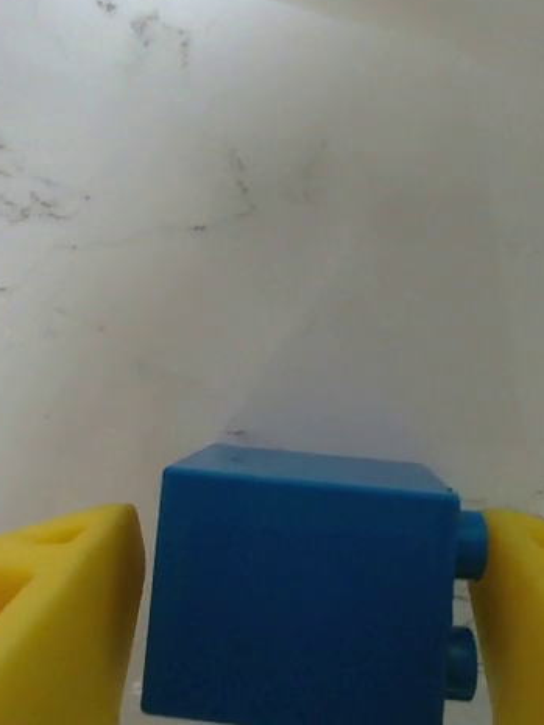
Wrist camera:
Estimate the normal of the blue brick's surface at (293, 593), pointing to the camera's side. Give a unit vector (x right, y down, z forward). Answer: [-0.09, -0.05, -1.00]
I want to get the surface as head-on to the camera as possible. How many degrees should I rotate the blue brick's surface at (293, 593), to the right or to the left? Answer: Turn it 3° right
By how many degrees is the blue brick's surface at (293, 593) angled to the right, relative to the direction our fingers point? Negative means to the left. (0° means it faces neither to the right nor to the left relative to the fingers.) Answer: -2
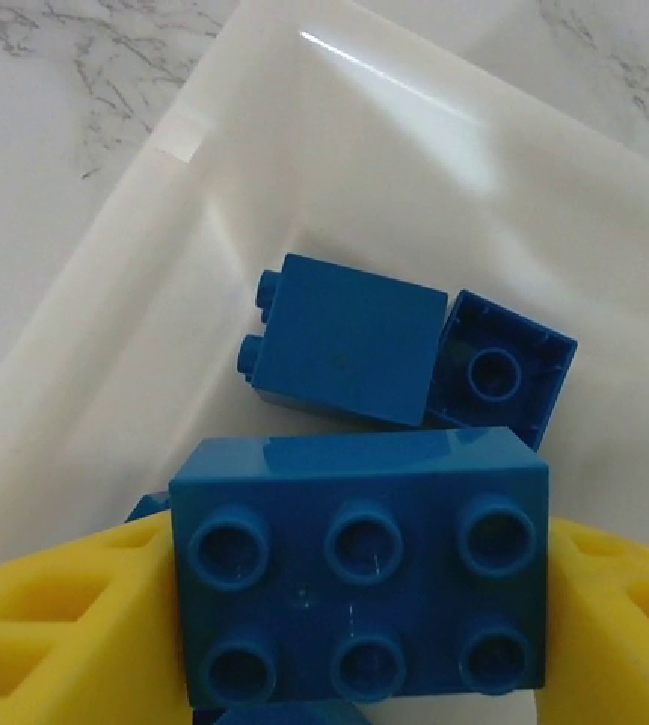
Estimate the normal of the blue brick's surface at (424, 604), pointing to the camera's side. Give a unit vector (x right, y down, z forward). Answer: [-0.09, 0.09, -0.99]
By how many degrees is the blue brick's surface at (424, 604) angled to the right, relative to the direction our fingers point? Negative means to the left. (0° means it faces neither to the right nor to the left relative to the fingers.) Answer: -1
